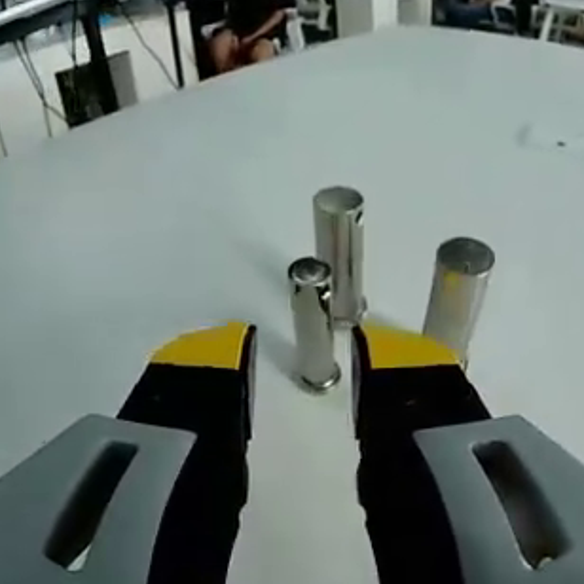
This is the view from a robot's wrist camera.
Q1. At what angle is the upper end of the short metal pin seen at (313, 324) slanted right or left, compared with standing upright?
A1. 1 degree left.

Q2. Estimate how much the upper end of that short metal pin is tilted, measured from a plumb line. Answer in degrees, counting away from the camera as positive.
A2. 0

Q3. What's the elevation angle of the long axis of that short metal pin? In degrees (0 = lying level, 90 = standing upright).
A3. 89 degrees.

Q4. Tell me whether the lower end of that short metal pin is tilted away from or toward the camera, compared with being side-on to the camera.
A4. Away.

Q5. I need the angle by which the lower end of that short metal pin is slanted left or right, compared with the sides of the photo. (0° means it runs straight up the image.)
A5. 5 degrees right.

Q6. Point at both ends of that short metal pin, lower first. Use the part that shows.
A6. (319, 391) and (307, 257)

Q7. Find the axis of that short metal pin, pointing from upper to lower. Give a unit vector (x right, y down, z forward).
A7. x=0.09, y=0.71, z=0.70

